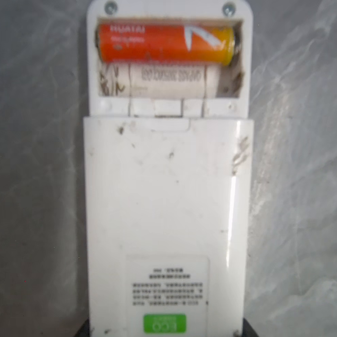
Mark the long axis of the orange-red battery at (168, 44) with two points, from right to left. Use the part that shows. (239, 46) and (97, 42)
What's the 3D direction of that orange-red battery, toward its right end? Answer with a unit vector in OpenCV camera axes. (0.99, -0.02, 0.10)
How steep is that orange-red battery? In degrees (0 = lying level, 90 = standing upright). 3°
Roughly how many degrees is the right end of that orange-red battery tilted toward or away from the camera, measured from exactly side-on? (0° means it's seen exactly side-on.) 6° away
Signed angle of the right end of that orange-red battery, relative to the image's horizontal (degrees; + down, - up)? 1
